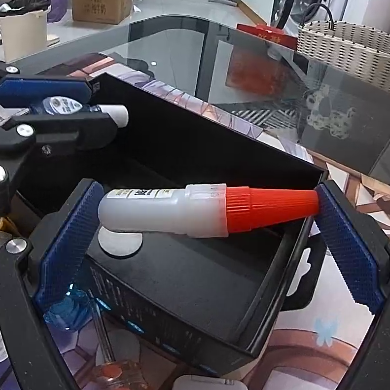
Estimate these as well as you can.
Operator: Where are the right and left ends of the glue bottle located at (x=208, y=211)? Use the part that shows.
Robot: (x=318, y=202) and (x=98, y=211)
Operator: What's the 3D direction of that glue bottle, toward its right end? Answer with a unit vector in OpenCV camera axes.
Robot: (1.00, -0.03, -0.04)
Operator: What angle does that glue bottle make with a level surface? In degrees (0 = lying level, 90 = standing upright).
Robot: 11 deg
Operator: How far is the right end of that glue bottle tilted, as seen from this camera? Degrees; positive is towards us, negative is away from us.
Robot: 0
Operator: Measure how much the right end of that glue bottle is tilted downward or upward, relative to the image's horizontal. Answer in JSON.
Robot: {"direction": "up", "degrees": 2}
